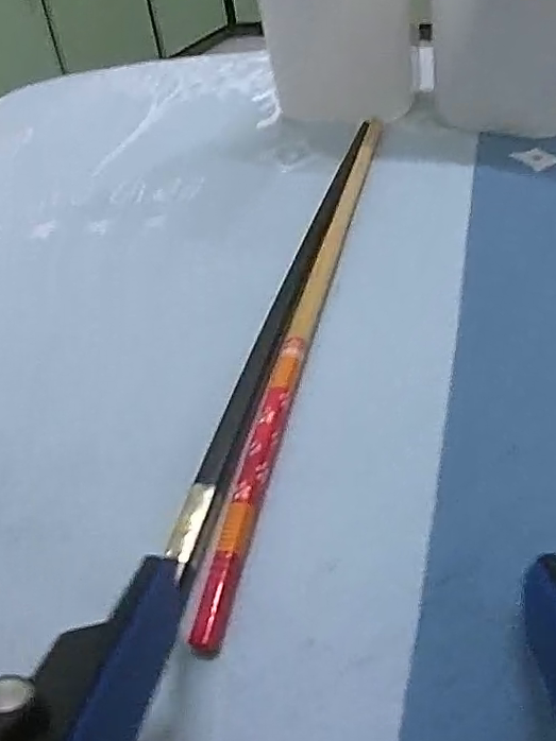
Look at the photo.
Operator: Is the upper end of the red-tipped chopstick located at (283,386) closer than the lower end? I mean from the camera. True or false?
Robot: false
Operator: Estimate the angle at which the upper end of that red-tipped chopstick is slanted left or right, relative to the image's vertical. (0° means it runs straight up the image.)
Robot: 19 deg right
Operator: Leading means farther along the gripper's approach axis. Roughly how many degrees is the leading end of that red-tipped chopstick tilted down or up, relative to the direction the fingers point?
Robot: 35 deg up
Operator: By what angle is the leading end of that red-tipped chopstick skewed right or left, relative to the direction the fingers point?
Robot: 13 deg right
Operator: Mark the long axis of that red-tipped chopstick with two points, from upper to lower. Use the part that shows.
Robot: (377,122) and (197,653)
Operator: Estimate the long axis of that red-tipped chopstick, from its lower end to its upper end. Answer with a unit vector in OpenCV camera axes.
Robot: [0.25, -0.71, 0.65]
